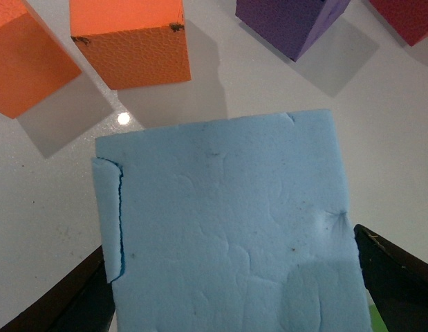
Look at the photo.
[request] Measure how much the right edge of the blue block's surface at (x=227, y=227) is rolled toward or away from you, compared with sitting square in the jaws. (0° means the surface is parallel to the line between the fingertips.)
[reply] toward me by 1°
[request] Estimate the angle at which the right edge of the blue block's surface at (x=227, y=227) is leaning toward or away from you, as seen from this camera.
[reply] away from me by 4°
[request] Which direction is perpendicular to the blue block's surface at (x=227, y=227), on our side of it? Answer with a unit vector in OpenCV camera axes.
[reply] [0.03, -0.19, -0.98]
